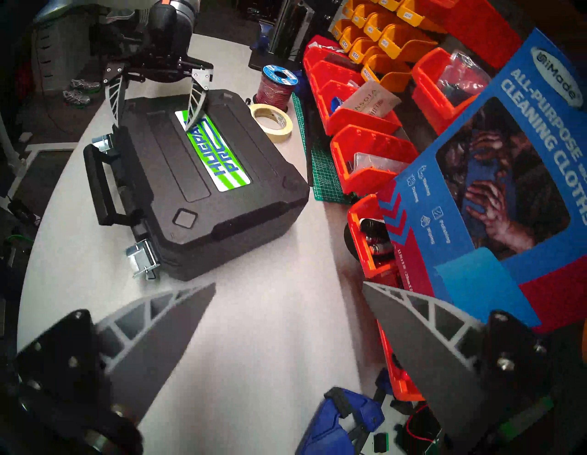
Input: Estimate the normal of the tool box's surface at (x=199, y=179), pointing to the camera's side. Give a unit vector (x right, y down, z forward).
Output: x=0.36, y=-0.48, z=-0.80
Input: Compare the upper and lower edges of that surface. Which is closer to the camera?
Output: the lower edge
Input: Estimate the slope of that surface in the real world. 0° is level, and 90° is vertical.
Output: 0 degrees
